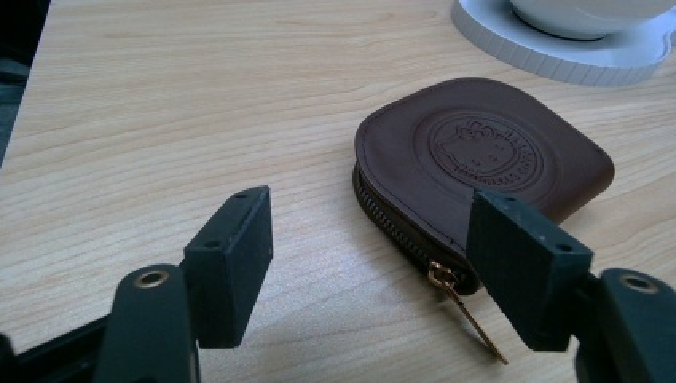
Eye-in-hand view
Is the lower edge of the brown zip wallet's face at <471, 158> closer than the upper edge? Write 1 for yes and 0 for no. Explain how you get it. Normal (right, down, forward): x=0.07, y=-0.60, z=-0.80
Result: 1
